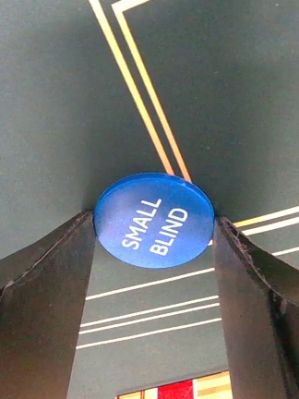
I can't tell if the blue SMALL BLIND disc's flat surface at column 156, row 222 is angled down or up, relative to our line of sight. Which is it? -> down
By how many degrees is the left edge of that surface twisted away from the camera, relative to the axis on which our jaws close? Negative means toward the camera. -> -1
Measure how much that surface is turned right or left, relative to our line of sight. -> 2° left
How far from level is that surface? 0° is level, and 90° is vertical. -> 2°
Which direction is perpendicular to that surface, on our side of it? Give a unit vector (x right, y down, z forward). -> x=-0.04, y=0.60, z=-0.80
